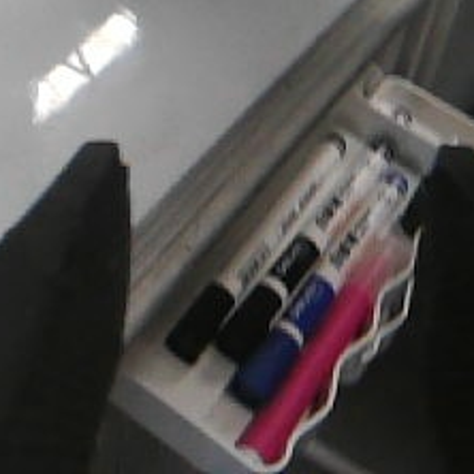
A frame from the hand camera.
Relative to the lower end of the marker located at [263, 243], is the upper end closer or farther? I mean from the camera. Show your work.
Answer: Ends: upper [345, 139]; lower [175, 355]
Axis, lower to upper (right, down, forward): (0.53, -0.61, 0.58)
Result: Farther.
